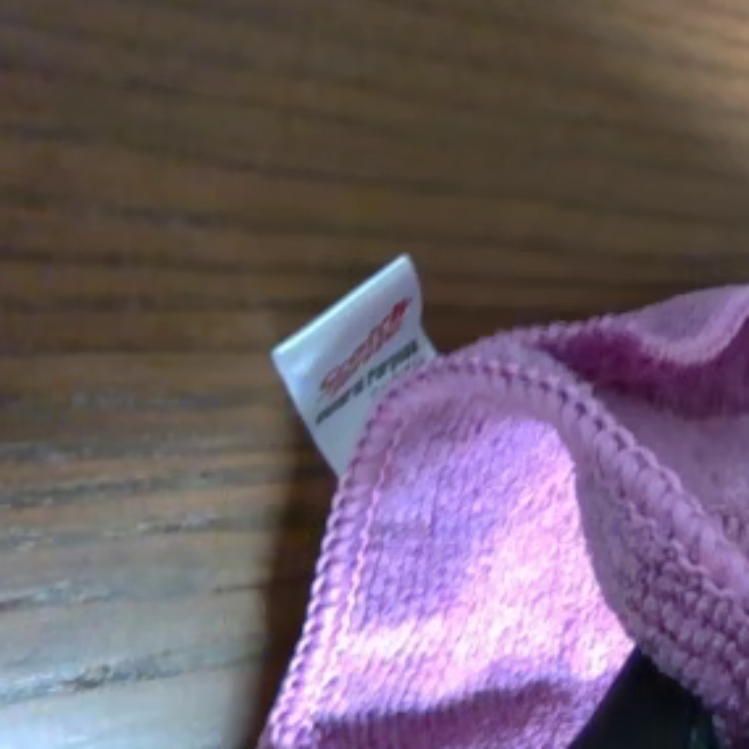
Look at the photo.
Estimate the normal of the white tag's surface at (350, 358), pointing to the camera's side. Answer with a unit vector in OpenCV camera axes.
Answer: (0.32, 0.20, -0.93)
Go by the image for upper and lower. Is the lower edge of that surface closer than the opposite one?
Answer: nope
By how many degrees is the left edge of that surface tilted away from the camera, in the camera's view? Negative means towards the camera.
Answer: -18
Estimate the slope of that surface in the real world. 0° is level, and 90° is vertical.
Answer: 1 degree
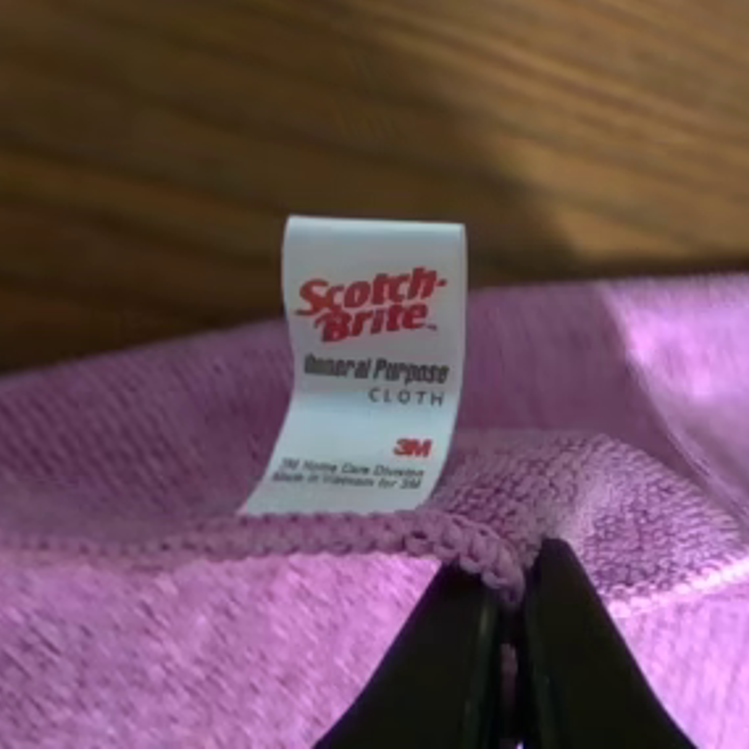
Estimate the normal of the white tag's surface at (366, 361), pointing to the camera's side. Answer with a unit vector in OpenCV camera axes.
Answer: (0.33, -0.01, -0.94)
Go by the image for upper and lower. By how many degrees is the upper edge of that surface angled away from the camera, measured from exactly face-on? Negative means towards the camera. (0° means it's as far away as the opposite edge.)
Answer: 1
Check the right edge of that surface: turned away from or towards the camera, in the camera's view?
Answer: away
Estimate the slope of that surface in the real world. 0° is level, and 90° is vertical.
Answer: 14 degrees
